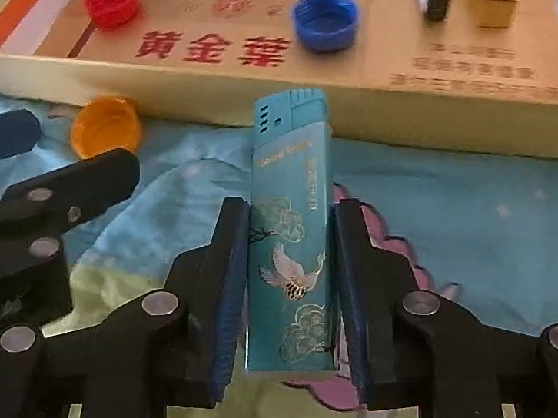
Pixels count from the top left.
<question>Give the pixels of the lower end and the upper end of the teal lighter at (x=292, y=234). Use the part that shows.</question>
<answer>(x=294, y=378) and (x=290, y=90)</answer>
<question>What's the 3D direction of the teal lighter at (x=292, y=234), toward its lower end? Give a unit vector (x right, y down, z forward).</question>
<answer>x=0.00, y=0.93, z=-0.36</answer>
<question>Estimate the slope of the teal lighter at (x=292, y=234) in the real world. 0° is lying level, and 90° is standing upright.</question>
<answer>7 degrees</answer>
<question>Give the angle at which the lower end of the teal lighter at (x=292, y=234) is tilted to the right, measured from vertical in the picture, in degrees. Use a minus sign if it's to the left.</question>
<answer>1</answer>
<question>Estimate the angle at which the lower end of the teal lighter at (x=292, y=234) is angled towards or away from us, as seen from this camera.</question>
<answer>towards by 20 degrees</answer>
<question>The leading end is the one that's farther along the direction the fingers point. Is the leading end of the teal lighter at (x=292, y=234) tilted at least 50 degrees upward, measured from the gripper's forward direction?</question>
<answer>no</answer>
